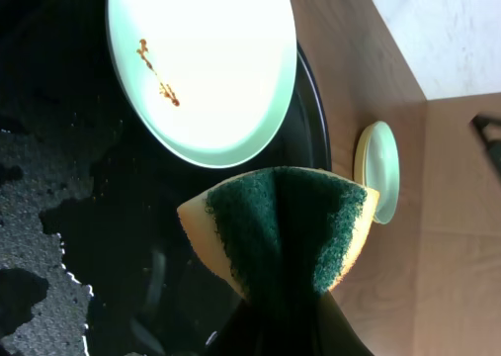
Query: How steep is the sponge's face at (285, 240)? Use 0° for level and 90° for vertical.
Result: 55°
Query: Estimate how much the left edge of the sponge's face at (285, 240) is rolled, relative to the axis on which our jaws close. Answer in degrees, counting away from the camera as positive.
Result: -2
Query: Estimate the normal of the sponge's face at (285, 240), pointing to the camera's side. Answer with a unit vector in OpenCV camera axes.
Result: (-0.06, -0.33, -0.94)
